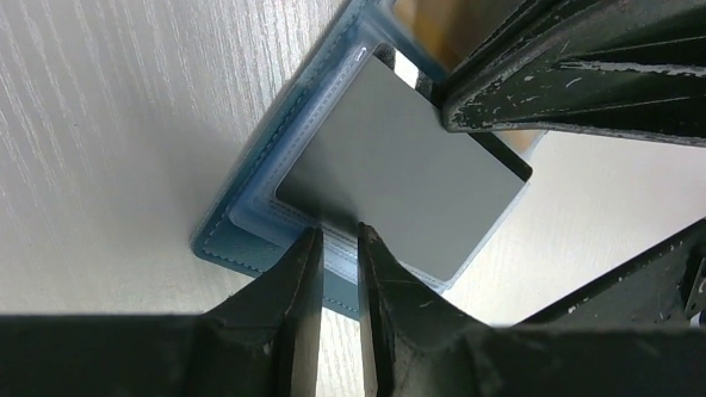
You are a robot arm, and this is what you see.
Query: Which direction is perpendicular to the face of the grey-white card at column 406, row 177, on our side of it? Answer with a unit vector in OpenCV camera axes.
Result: [0.40, 0.41, -0.82]
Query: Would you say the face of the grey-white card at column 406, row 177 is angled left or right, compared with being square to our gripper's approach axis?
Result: right
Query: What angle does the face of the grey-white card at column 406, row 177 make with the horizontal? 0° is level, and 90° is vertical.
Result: 7°
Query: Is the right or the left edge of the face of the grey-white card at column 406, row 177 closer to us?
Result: the left edge
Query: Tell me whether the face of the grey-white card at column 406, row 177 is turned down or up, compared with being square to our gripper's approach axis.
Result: up
